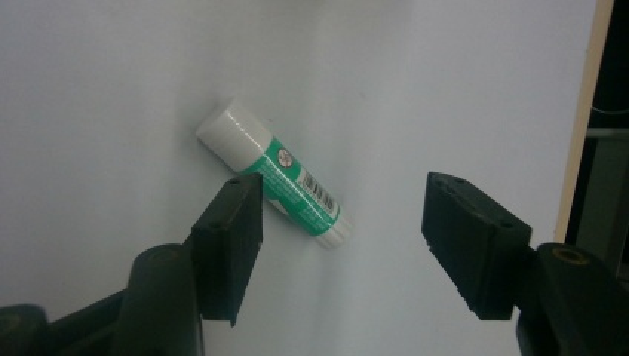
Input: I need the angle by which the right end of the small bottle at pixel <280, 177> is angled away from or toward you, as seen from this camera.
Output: 22° away from me
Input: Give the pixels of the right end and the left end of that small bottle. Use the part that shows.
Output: <344, 239> and <213, 111>
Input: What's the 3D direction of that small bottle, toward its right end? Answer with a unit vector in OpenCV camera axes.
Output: (0.63, 0.65, 0.42)
